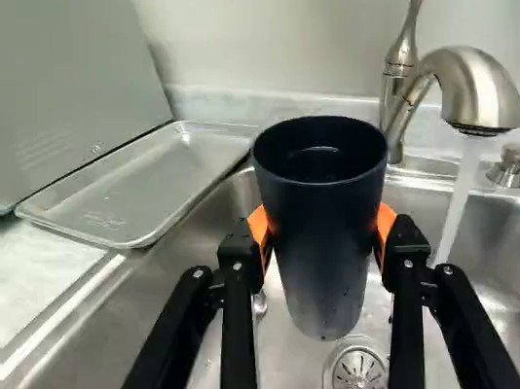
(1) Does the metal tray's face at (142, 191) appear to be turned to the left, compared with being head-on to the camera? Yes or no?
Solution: Yes.
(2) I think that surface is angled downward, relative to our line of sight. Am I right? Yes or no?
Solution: No.
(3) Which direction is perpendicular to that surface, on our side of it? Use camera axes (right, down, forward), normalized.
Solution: [-0.20, -0.79, -0.59]
